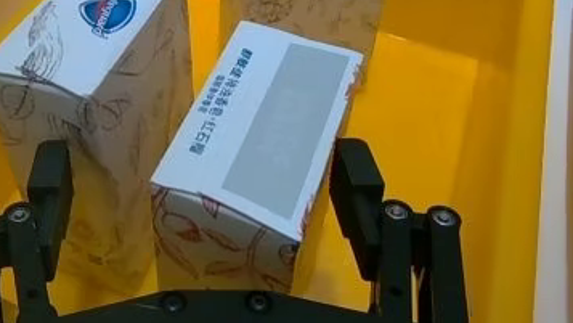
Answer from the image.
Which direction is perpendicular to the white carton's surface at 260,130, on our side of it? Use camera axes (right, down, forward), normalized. x=0.09, y=-0.60, z=-0.79
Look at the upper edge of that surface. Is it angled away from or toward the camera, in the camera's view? away
